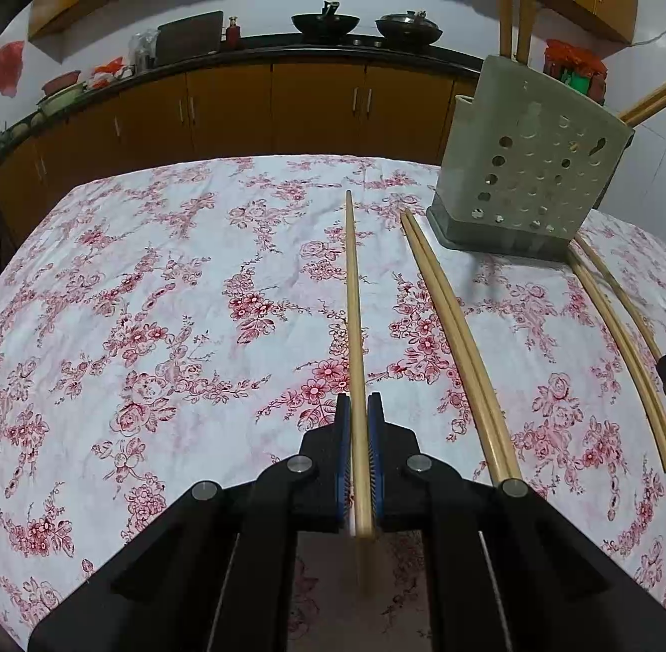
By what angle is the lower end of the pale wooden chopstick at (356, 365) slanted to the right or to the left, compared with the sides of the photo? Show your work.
Ends: lower (364, 539); upper (348, 190)
Result: 3 degrees right.

